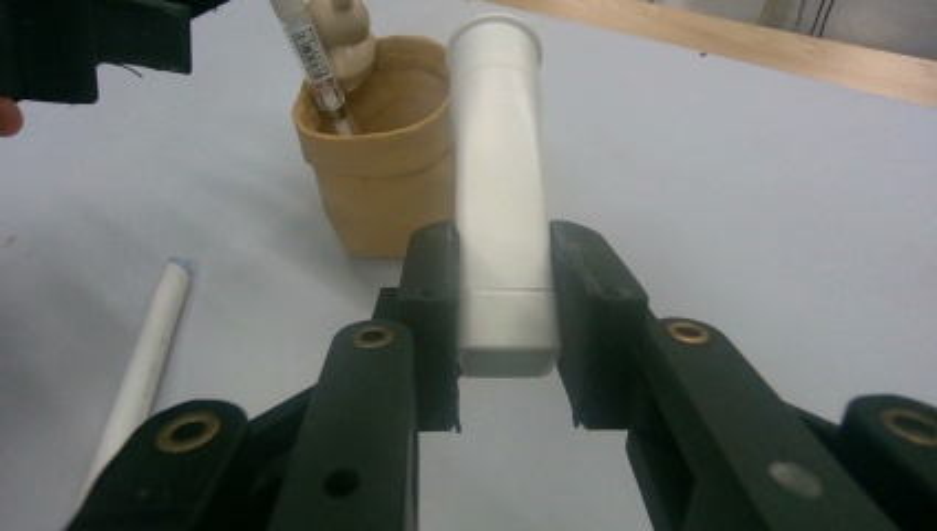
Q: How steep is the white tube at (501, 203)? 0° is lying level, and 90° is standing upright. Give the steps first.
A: Ends: upper (494, 15); lower (506, 375)
Axis, lower to upper (right, down, forward): x=0.01, y=-0.87, z=0.49
Up: x=-0.07, y=-0.62, z=-0.78
Result: 9°
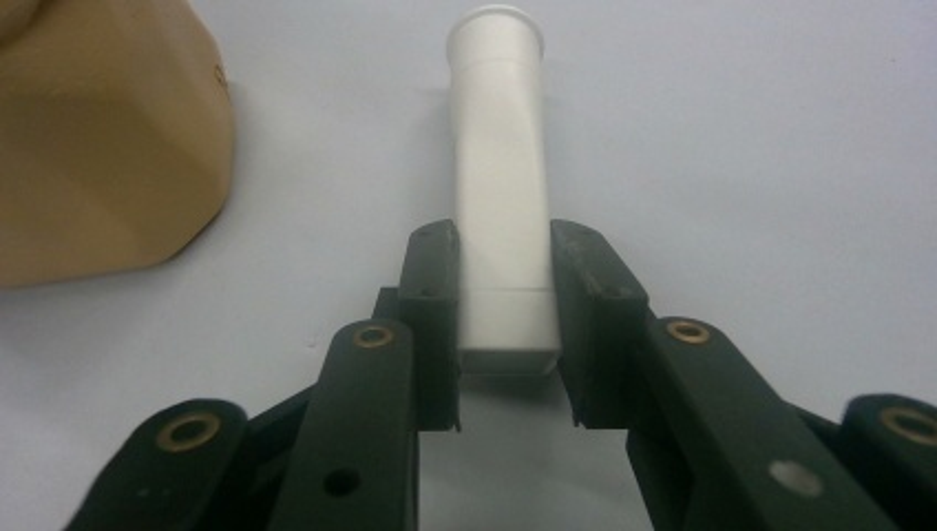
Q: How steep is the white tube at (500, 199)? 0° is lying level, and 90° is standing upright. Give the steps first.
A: Ends: upper (485, 7); lower (512, 374)
Axis, lower to upper (right, down, forward): x=-0.04, y=-0.92, z=0.40
Up: x=-0.01, y=-0.47, z=-0.88
Result: 5°
